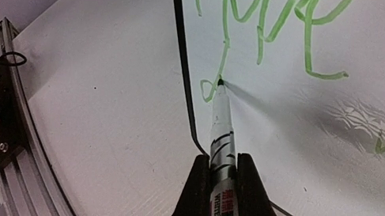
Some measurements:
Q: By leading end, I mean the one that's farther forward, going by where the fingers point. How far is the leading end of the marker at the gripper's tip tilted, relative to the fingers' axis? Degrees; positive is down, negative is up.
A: 2
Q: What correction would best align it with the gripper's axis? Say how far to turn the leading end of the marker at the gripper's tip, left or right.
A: turn it right by 1 degree
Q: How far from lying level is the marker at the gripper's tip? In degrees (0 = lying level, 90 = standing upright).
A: 25 degrees
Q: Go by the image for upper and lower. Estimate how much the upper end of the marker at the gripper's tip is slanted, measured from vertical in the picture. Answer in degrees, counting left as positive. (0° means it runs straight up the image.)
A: 1
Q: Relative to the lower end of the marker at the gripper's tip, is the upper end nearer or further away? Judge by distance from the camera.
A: further away
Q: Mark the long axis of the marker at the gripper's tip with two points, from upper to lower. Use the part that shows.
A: (221, 78) and (223, 215)
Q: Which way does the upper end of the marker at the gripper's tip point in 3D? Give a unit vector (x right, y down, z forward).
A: x=0.08, y=-0.65, z=0.75
